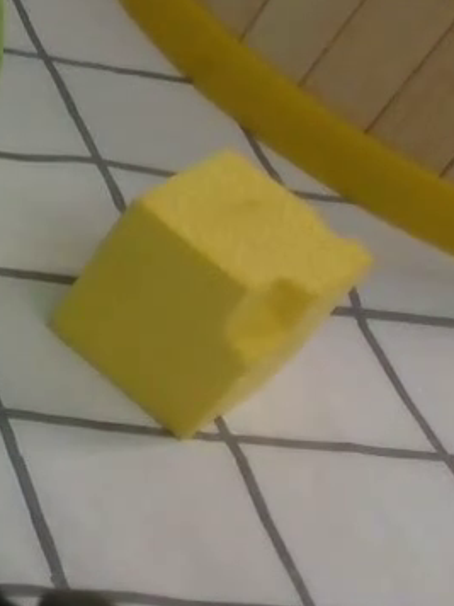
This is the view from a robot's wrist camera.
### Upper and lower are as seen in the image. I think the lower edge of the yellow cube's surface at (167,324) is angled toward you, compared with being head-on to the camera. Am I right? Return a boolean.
False

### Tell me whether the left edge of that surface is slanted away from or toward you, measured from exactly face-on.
Away from me.

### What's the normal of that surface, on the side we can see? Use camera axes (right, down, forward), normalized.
[-0.43, 0.33, -0.84]

